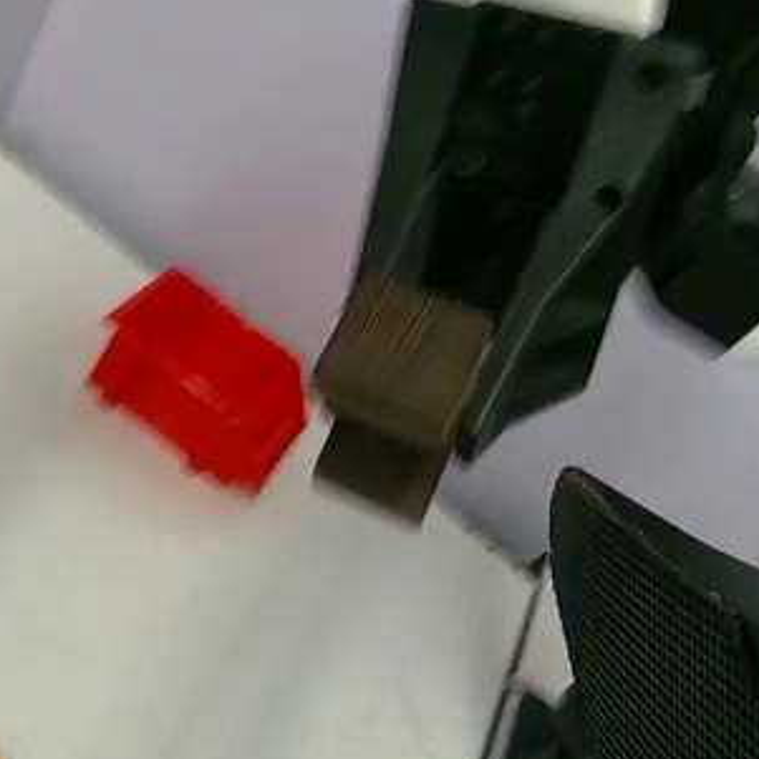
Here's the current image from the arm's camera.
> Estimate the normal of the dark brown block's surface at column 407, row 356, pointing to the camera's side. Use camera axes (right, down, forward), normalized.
[0.00, -0.54, -0.84]
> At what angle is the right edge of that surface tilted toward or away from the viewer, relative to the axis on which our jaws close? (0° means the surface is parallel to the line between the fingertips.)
4° toward the viewer
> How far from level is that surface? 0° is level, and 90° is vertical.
37°
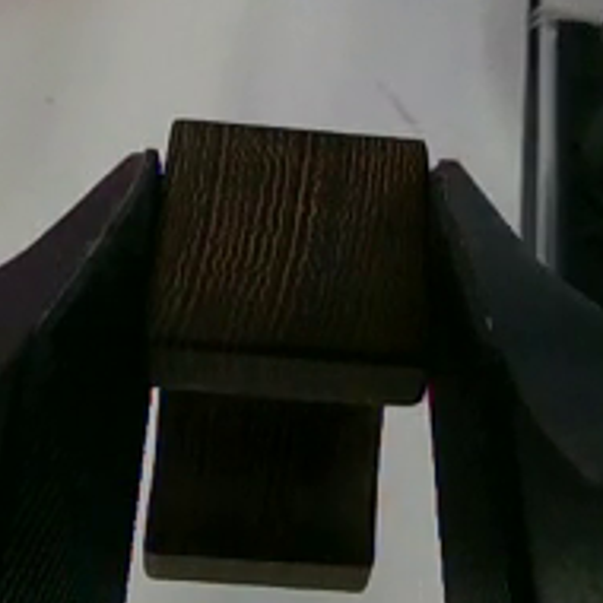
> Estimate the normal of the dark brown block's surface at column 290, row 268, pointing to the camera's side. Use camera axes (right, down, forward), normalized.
[0.05, -0.51, -0.86]
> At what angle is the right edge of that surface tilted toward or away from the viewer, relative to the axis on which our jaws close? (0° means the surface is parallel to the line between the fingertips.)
4° away from the viewer
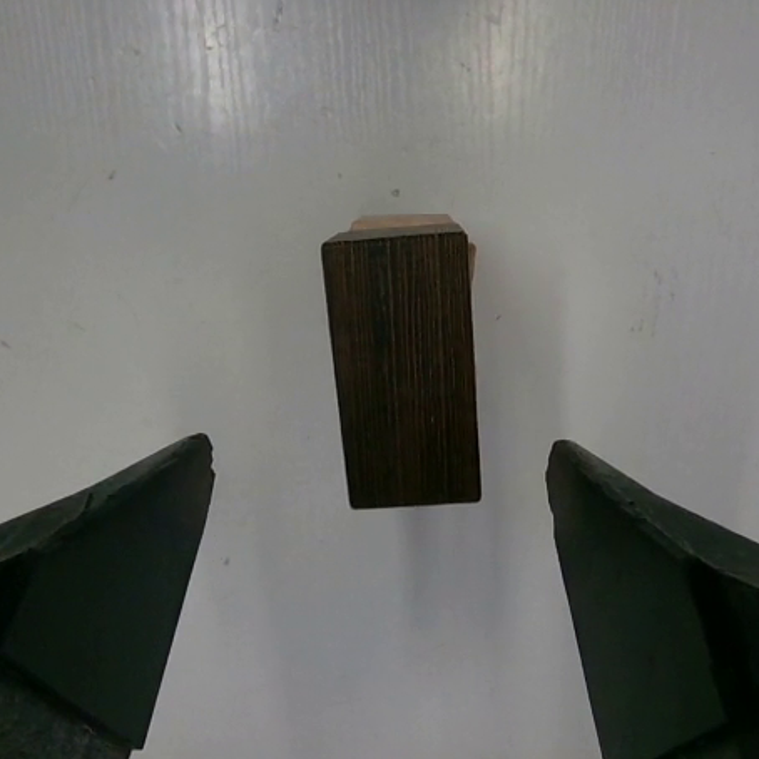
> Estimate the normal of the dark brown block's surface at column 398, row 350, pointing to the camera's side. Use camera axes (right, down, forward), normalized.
[-0.05, 0.31, -0.95]
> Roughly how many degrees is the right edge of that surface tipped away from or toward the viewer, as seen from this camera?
1° toward the viewer
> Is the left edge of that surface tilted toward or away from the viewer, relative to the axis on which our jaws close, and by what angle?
0°
